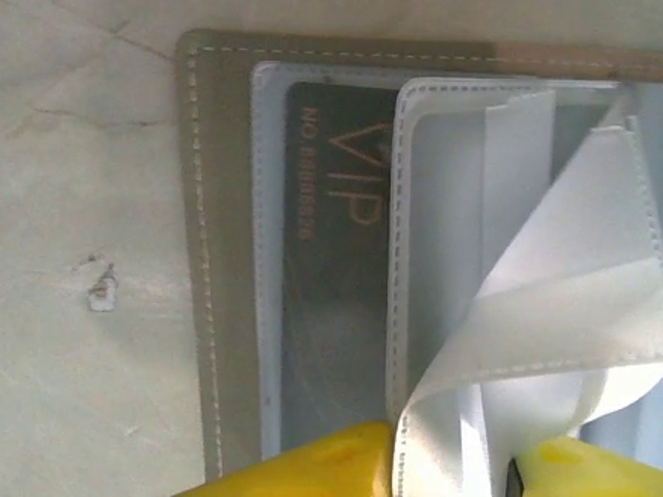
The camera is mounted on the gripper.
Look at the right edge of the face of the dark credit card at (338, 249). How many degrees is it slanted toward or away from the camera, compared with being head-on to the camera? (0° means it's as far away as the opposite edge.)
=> Toward by 5°
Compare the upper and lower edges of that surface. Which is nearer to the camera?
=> Upper
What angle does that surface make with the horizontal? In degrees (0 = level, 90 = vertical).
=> 5°
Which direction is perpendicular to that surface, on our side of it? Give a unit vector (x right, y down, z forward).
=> [-0.09, 0.30, -0.95]
